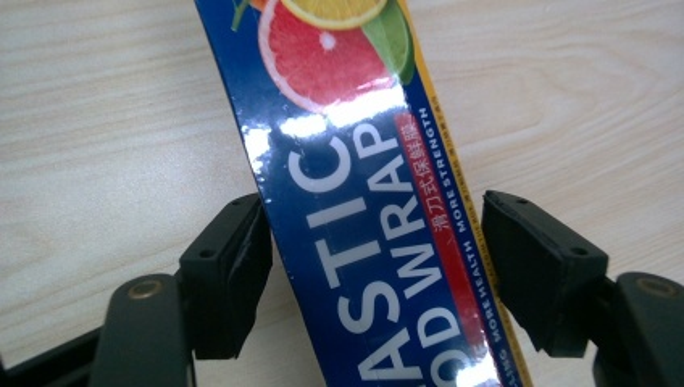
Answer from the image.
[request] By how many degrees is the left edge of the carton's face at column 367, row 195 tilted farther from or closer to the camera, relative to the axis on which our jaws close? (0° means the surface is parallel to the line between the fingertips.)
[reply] Closer by 2 degrees
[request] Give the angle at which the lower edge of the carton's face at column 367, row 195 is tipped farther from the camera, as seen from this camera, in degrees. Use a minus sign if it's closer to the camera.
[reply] 0
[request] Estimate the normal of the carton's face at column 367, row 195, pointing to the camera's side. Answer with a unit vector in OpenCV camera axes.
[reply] (0.03, -0.02, -1.00)
